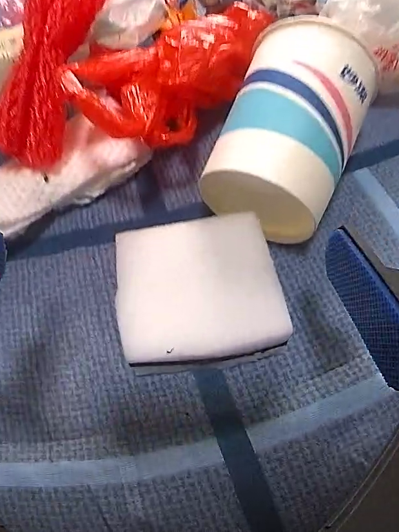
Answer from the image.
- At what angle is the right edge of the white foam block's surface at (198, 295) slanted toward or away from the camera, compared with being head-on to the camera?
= 0 degrees
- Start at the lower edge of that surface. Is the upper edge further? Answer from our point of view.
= yes
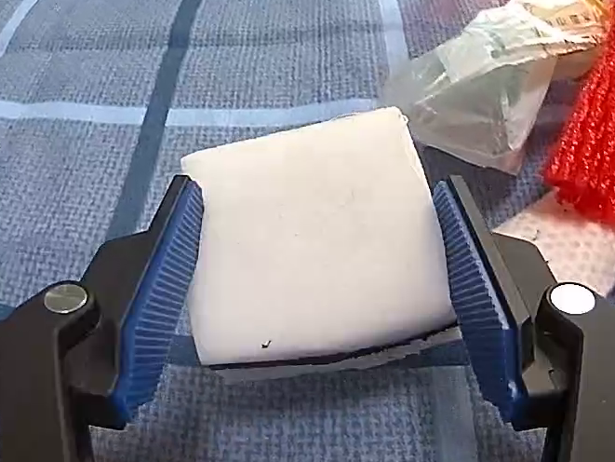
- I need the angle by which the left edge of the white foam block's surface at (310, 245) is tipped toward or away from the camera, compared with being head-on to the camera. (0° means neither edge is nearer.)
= away from the camera by 8 degrees
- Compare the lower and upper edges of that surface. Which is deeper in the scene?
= the upper edge
